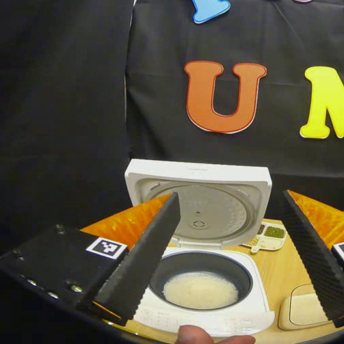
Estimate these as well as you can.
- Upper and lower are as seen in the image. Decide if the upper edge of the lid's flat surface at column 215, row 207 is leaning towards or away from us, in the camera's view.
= Towards.
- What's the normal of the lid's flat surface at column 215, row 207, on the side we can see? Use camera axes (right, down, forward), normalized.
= [-0.25, 0.62, -0.74]
